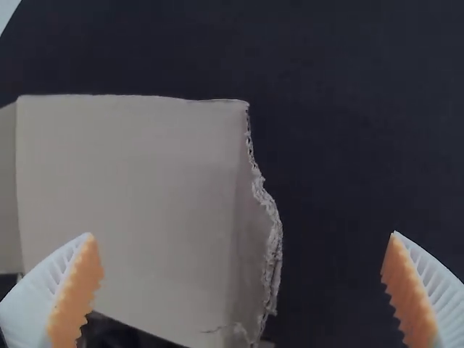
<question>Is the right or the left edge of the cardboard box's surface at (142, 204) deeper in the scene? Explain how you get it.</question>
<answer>Normal (right, down, forward): (-0.37, 0.12, -0.92)
Result: the left edge</answer>
